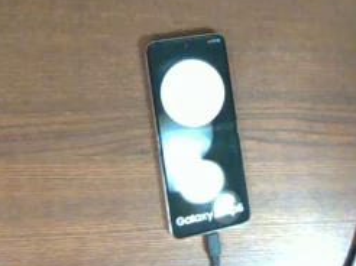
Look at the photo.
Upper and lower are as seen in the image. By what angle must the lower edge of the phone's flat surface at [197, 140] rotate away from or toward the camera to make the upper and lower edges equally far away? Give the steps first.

Normal (right, down, forward): (0.26, 0.11, -0.96)
Result: turn it 7 degrees toward the camera

